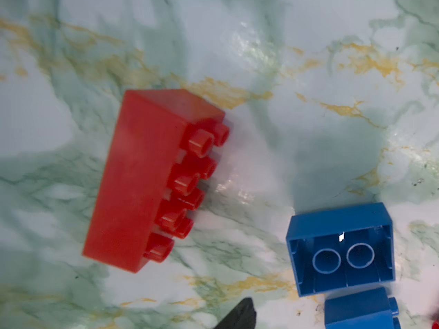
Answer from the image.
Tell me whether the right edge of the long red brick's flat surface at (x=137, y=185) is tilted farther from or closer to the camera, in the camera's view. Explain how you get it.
Normal (right, down, forward): [-0.35, 0.31, -0.89]
Result: closer

